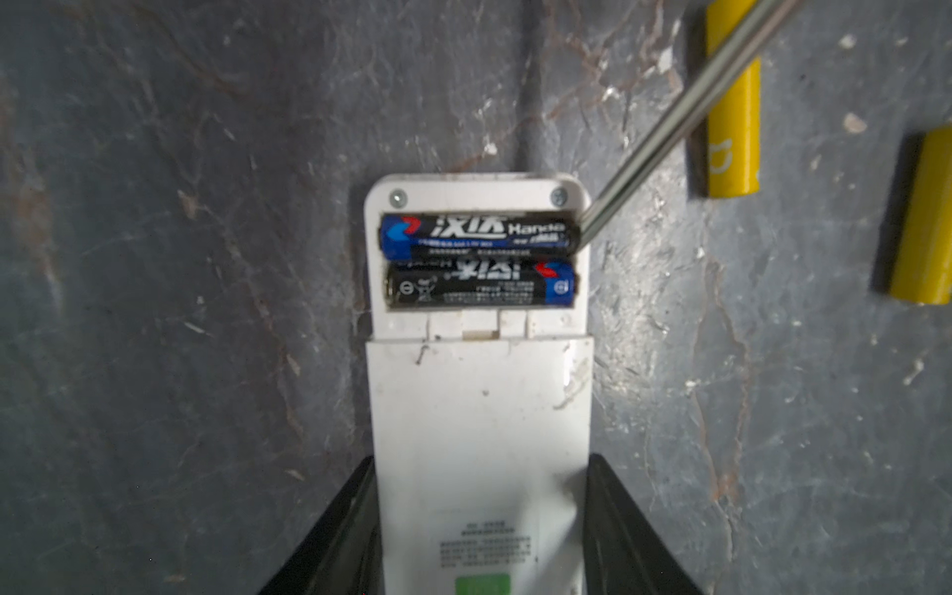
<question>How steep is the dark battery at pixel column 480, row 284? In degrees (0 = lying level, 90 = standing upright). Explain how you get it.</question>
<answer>Ends: left column 385, row 284; right column 575, row 283
Axis, right to left (right, down, forward): [-1.00, 0.01, -0.01]
Up: [0.02, 0.22, -0.98]
Result: 1 deg.</answer>
